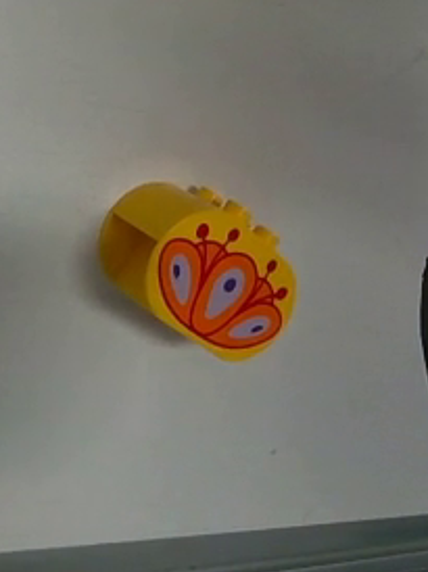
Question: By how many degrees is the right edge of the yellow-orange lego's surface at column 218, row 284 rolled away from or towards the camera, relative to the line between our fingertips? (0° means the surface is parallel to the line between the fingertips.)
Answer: Away from the camera by 35 degrees.

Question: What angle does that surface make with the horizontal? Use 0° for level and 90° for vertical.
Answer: 1 degree.

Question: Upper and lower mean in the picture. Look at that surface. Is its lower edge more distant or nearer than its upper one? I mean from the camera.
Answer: More distant.

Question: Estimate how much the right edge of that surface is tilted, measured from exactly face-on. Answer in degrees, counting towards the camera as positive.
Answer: -37

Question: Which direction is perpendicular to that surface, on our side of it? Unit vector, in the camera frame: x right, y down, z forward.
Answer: (0.56, 0.35, -0.75)

